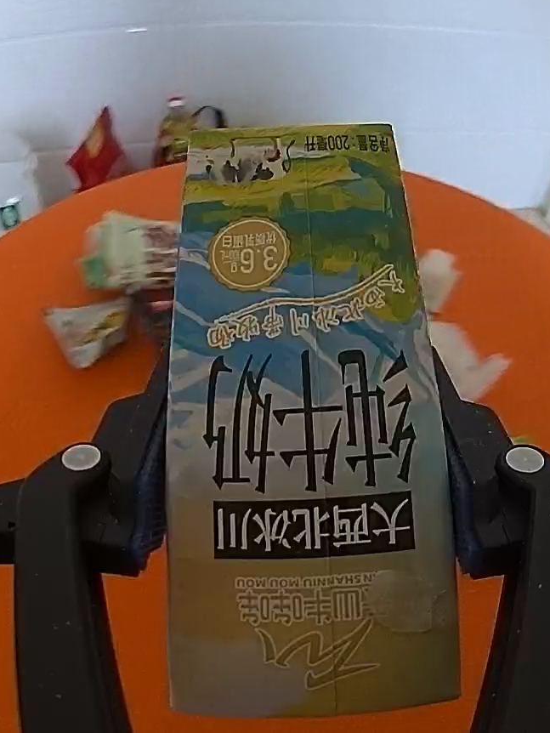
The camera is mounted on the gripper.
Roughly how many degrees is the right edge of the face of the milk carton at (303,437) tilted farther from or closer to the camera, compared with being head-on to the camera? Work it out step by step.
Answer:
Normal (right, down, forward): x=-0.06, y=-0.30, z=-0.95
Result: closer by 1 degree
